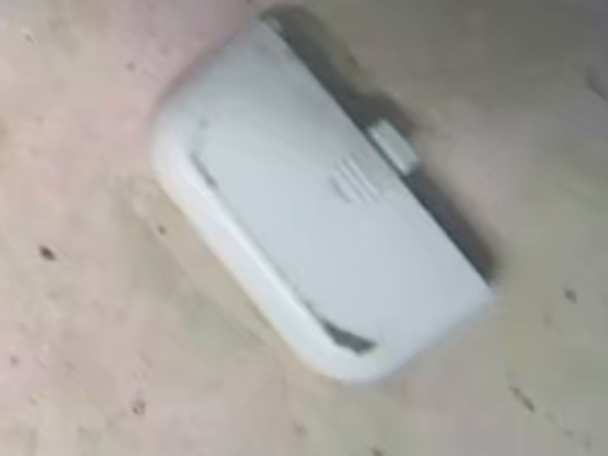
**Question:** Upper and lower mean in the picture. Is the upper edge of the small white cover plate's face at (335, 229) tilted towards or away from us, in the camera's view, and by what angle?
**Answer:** Towards by 8 deg.

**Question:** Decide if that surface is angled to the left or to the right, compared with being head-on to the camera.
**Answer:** Right.

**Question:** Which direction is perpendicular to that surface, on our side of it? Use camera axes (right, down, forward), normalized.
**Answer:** x=0.14, y=0.14, z=-0.98

